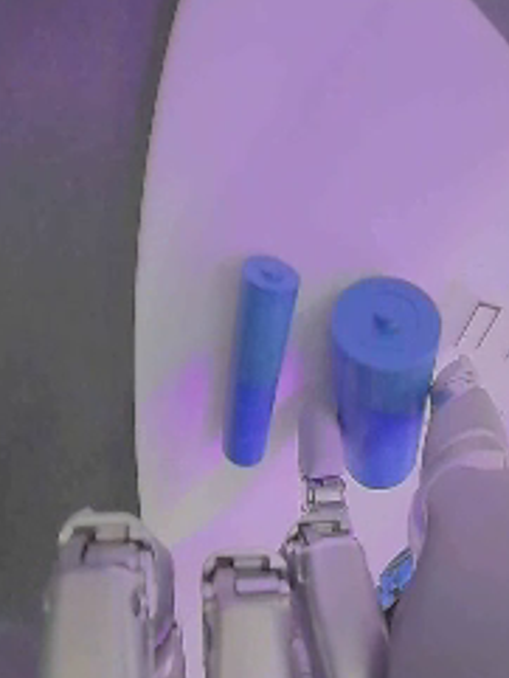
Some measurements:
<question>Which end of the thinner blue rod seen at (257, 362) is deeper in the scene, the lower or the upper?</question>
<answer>Lower.</answer>
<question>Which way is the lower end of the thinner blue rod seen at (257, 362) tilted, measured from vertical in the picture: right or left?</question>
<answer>Left.</answer>
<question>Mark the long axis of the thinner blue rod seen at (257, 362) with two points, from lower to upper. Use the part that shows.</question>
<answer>(244, 466) and (274, 258)</answer>
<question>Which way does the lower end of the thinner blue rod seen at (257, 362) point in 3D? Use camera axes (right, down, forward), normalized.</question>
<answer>[-0.14, 0.83, 0.54]</answer>
